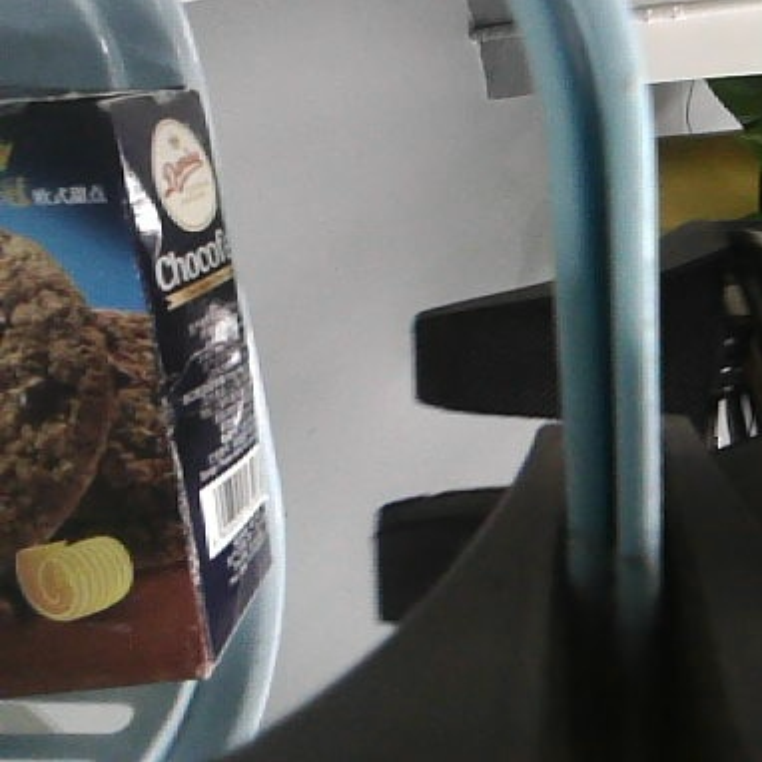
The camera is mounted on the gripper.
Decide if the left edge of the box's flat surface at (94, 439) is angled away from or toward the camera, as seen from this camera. away
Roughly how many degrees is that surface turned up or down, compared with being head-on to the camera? down by 21 degrees
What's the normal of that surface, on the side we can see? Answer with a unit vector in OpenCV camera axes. (-0.16, 0.29, -0.94)
